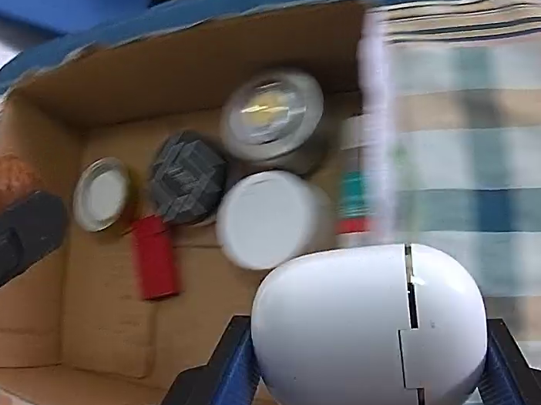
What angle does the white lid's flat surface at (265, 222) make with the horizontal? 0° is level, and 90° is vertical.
1 degree
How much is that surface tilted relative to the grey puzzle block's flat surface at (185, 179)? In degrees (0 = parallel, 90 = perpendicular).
4 degrees
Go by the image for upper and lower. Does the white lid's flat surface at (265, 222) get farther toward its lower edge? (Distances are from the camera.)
Nope
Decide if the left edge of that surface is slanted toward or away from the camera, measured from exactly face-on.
Away
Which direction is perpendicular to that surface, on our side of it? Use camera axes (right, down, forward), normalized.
(-0.43, -0.20, -0.88)
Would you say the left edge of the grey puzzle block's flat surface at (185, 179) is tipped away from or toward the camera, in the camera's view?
Away
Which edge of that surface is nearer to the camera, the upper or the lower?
Lower
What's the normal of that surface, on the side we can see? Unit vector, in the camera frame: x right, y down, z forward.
(-0.45, -0.13, -0.88)
